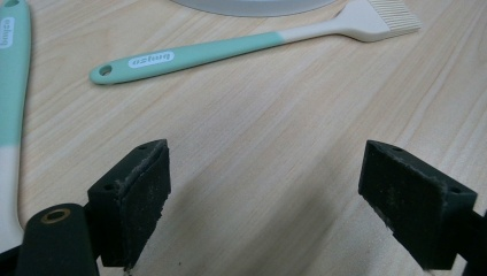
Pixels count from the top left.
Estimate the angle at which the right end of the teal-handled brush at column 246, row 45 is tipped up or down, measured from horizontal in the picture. 11 degrees up
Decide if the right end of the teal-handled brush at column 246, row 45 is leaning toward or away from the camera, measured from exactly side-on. Away
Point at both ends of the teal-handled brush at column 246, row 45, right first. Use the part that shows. column 420, row 10 and column 90, row 77
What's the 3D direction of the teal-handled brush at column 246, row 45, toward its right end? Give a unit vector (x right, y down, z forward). x=0.95, y=-0.26, z=0.17
